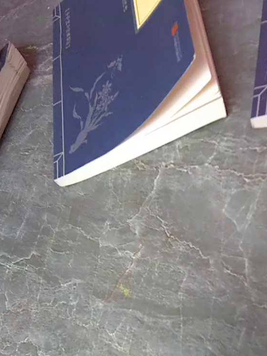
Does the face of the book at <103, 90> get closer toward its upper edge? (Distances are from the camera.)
No.
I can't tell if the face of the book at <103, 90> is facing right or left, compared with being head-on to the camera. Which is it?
Left.
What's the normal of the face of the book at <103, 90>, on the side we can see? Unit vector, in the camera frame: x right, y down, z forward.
x=-0.62, y=-0.46, z=-0.64
